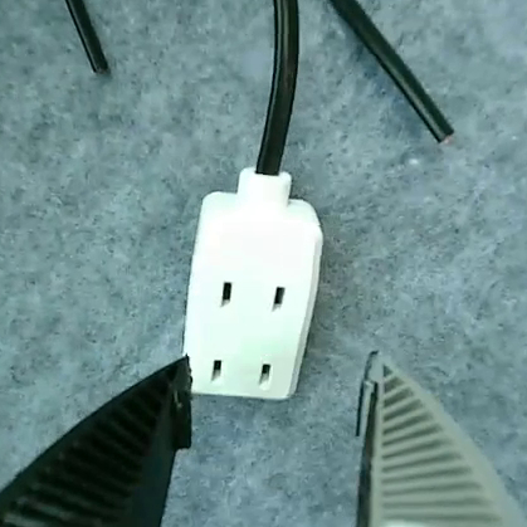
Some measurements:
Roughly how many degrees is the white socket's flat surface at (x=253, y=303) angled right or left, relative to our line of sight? Right by 2°
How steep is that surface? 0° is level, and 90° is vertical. 8°
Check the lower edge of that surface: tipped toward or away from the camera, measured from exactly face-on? Away from the camera
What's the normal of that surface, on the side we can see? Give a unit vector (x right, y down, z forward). x=0.05, y=0.36, z=-0.93
